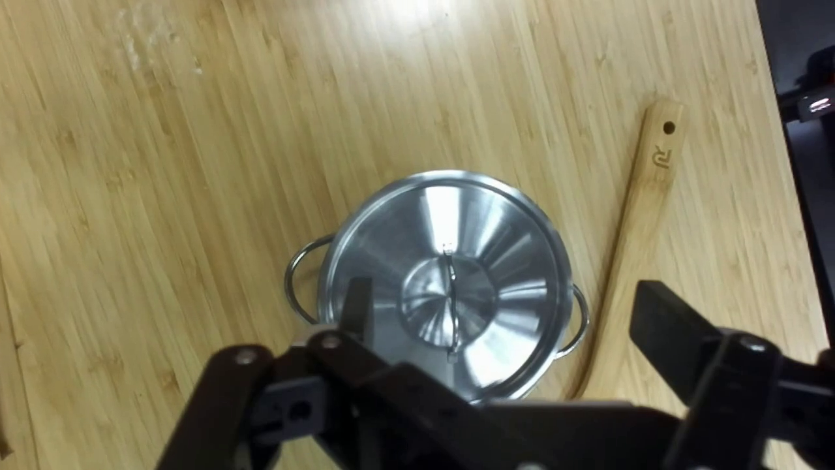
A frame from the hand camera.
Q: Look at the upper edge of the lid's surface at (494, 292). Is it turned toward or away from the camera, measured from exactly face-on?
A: Toward
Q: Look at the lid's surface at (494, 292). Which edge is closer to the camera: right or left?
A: Left
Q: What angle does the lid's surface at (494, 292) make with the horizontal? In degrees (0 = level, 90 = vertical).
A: 1 degree
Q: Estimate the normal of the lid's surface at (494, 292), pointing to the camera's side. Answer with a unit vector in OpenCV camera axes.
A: [0.10, 0.10, -0.99]
